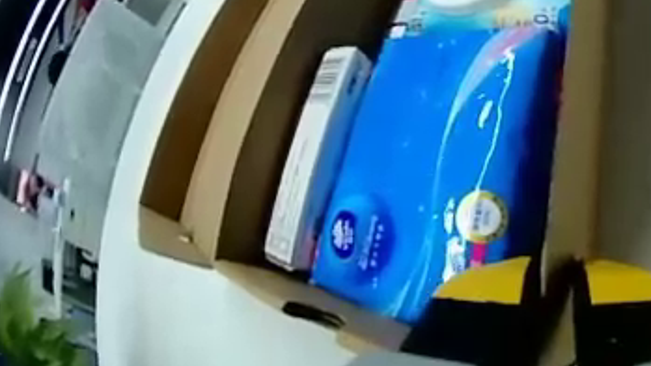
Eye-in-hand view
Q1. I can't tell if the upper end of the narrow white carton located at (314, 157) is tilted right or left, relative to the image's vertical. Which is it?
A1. Right

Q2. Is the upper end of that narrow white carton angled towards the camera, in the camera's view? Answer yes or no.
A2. No

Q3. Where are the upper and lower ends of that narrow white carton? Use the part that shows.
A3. (356, 48) and (283, 268)

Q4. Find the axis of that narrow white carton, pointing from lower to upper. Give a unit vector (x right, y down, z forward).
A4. x=0.32, y=-0.94, z=0.14

